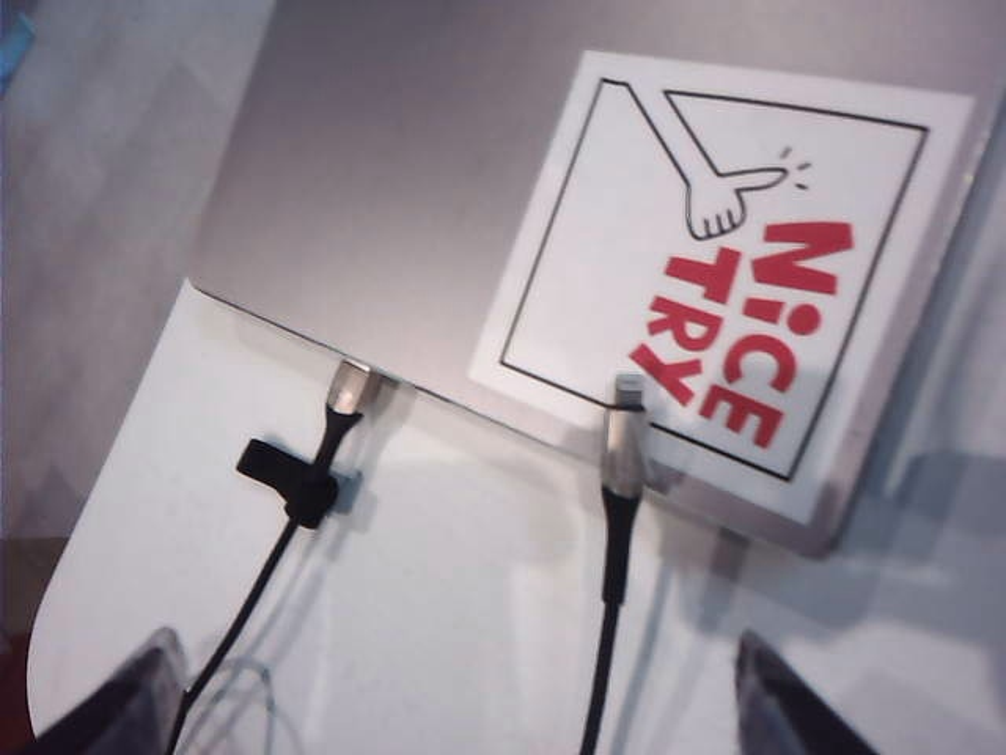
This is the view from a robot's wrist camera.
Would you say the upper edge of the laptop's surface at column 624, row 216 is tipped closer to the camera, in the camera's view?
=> no
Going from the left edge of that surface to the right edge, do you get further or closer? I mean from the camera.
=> closer
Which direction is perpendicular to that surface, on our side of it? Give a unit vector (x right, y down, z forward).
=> (-0.51, -0.15, -0.85)
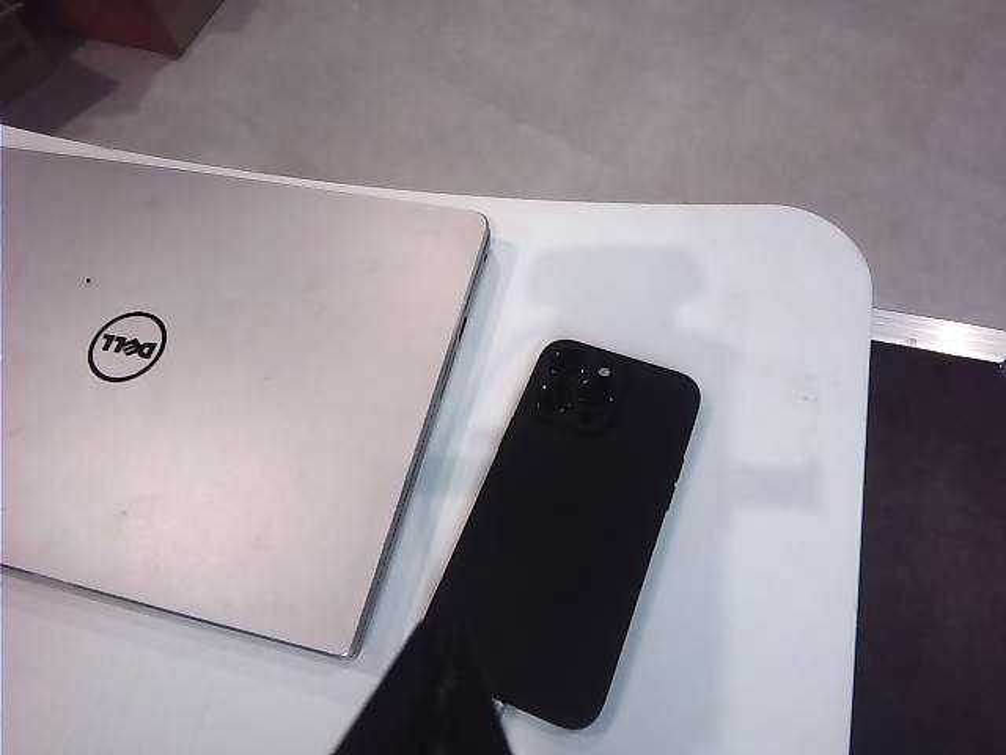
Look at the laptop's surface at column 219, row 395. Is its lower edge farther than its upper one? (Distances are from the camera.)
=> no
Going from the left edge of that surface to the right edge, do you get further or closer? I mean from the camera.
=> closer
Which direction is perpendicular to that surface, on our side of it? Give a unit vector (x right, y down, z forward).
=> (-0.10, -0.44, -0.89)
